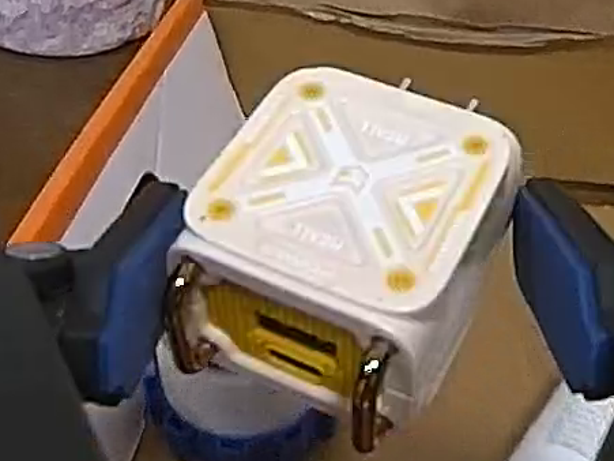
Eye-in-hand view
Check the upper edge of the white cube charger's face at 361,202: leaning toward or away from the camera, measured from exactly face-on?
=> Away
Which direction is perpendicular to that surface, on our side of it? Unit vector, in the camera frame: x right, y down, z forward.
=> (-0.01, -0.62, -0.78)
